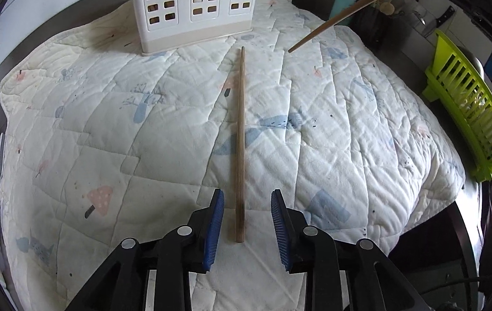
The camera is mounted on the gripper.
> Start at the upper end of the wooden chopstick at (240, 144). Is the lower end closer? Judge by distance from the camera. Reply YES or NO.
YES
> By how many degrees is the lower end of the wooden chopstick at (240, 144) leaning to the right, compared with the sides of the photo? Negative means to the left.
-1
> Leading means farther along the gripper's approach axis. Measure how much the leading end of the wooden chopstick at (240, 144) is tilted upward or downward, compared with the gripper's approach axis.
44 deg up.
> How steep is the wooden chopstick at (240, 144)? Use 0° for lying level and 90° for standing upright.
1 deg.
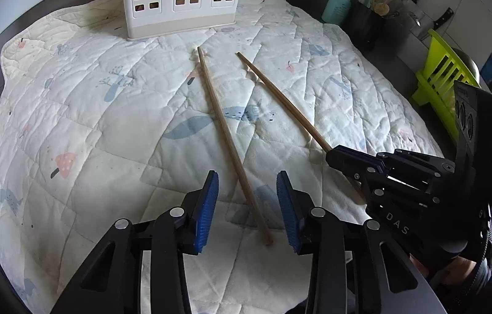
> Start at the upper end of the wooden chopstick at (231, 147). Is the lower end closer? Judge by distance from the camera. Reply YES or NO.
YES
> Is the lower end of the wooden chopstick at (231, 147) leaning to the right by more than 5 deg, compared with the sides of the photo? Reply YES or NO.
YES
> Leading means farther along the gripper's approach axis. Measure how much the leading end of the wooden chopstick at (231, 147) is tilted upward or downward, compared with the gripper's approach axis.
44 deg up.
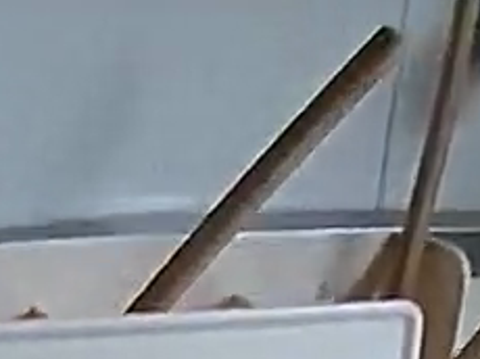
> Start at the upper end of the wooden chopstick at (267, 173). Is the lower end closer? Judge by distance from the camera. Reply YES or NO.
NO
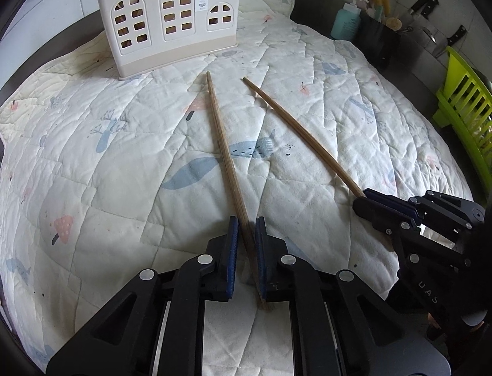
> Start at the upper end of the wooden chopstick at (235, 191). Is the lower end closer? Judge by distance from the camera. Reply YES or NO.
YES
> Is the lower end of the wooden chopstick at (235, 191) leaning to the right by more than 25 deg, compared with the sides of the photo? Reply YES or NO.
NO
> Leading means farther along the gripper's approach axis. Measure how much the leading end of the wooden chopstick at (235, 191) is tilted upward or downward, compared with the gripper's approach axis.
48 deg up.
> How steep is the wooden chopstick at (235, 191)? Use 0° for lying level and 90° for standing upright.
1 deg.
